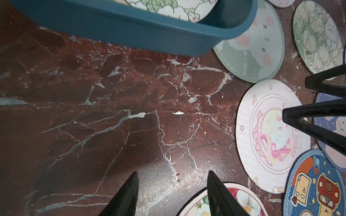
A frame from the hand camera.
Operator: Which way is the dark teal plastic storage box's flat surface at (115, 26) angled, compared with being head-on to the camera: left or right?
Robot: left
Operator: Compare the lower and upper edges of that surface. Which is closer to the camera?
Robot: the upper edge
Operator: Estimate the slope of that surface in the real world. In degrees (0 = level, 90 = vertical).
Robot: 78 degrees
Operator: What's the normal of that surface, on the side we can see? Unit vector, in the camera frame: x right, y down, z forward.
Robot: x=-0.10, y=0.99, z=0.08
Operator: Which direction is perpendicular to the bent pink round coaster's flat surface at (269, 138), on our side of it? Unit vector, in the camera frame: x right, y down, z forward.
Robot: x=0.30, y=-0.10, z=-0.95
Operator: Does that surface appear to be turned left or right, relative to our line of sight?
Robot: right
